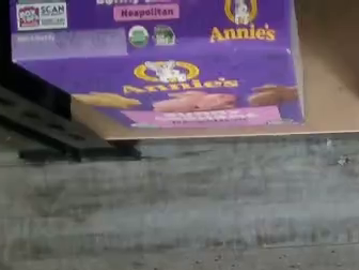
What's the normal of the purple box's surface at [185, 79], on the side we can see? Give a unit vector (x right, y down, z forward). x=0.03, y=0.98, z=-0.20
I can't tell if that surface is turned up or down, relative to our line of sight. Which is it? down
